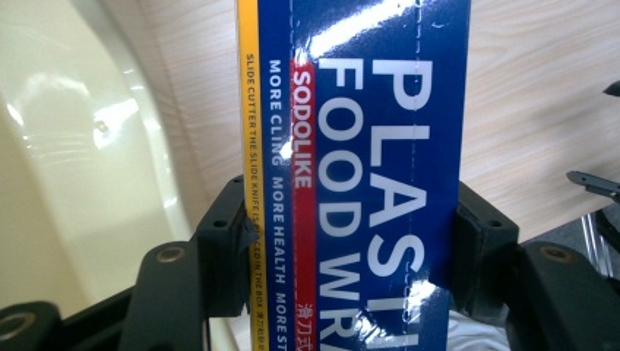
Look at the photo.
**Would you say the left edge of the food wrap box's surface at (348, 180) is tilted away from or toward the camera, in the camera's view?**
Toward.

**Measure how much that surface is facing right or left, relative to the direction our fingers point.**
4° right.

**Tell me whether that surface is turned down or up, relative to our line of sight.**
Down.

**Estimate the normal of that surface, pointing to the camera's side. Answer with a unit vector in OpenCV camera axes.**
(0.07, 0.16, -0.99)

